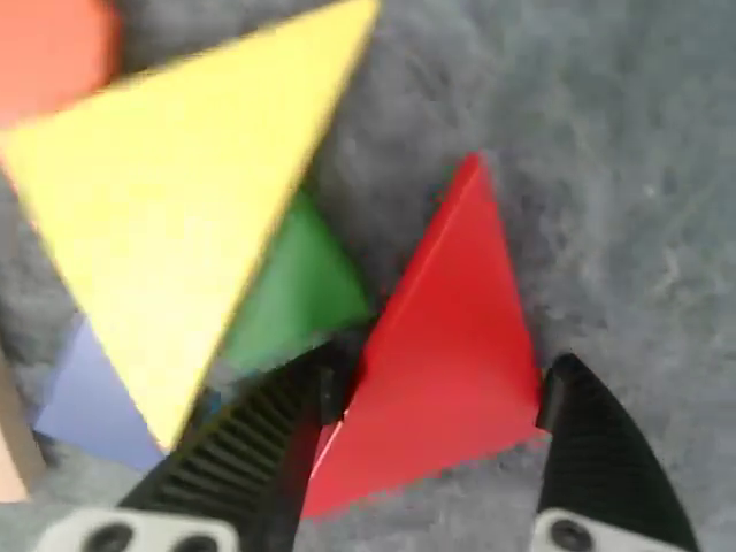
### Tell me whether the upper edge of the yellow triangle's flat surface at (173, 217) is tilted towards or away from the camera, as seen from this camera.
towards the camera

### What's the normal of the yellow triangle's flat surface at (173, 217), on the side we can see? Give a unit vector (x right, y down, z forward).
x=0.00, y=0.39, z=-0.92

